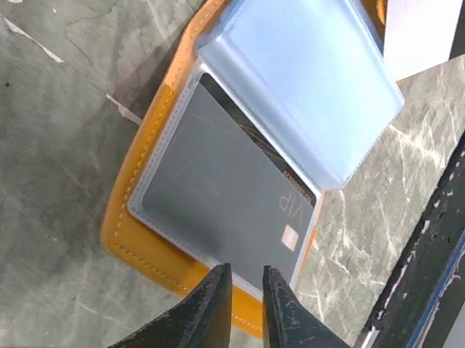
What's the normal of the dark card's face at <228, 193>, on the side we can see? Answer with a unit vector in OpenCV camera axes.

x=0.71, y=-0.08, z=-0.70

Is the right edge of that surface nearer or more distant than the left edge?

More distant

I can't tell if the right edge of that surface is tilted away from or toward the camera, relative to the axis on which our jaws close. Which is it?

Away from the camera

